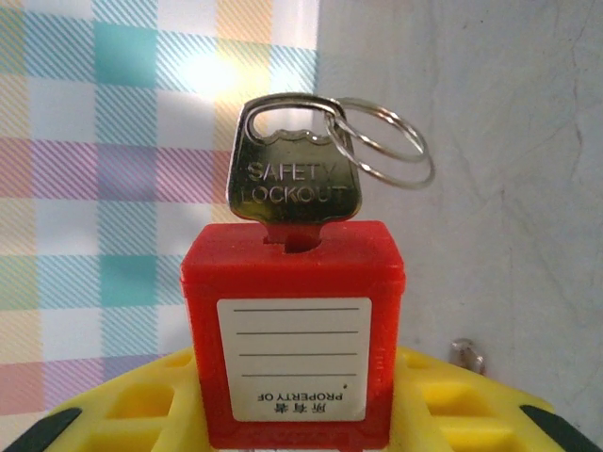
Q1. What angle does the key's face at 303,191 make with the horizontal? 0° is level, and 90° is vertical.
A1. 61 degrees

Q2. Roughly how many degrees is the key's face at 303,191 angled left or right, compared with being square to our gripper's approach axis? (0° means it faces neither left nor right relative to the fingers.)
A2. left by 16 degrees

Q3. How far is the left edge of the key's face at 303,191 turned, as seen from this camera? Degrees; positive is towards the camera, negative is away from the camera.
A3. -13

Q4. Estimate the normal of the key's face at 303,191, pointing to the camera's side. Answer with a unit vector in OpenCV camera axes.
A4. [-0.24, -0.05, -0.97]

